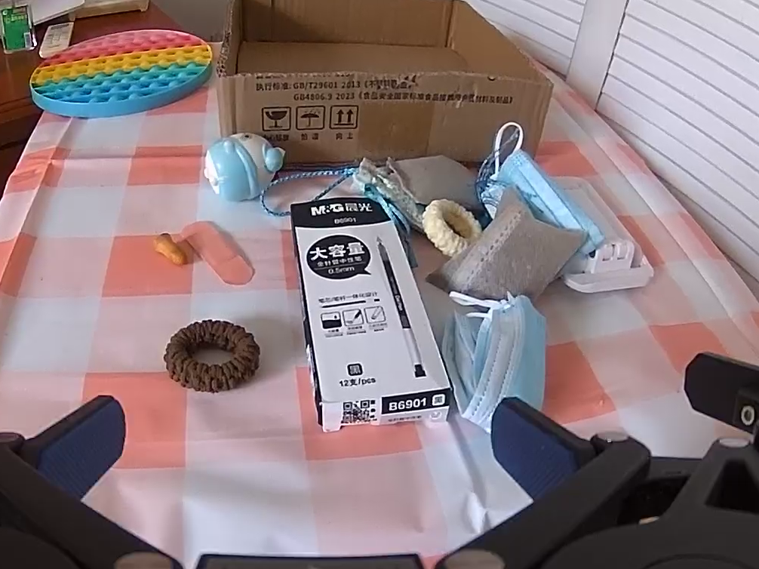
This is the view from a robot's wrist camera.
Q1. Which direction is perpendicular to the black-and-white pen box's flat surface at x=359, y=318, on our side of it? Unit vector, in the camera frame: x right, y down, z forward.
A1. x=0.06, y=-0.70, z=-0.72

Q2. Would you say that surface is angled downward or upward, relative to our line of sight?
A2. up

